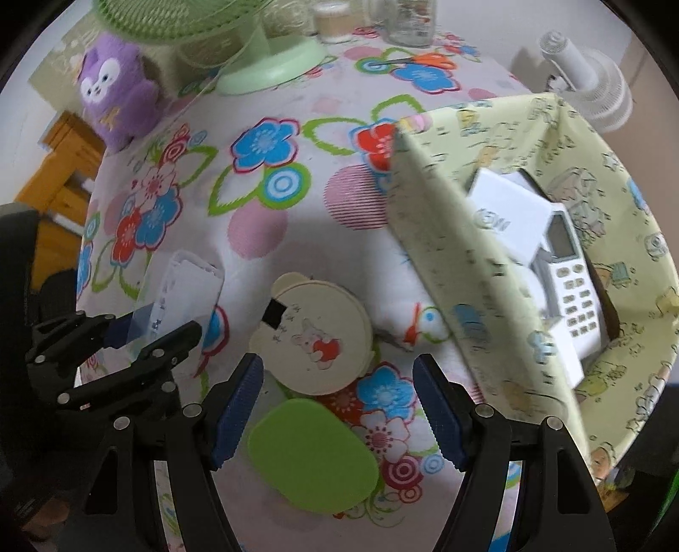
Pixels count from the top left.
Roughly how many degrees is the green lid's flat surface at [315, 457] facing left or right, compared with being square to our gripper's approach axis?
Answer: 8° left
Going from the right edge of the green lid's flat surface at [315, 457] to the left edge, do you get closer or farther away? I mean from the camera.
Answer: farther away
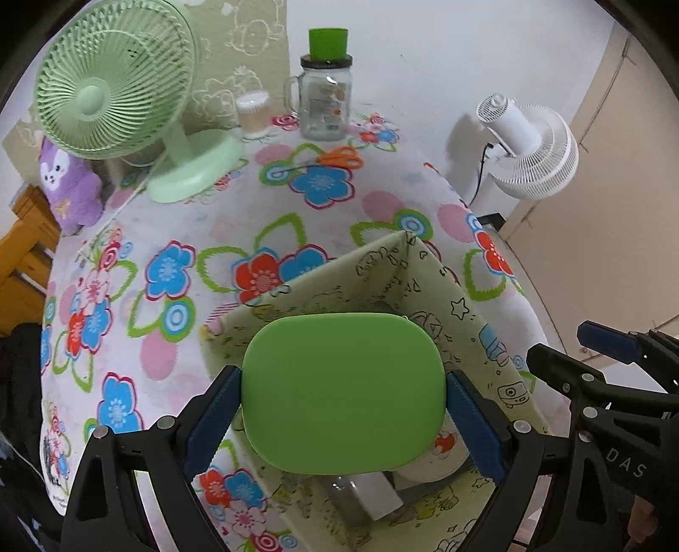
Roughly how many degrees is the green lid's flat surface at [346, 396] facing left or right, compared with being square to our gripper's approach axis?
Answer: 0°
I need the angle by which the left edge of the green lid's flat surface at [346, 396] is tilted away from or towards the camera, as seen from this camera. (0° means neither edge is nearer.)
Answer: 2° towards
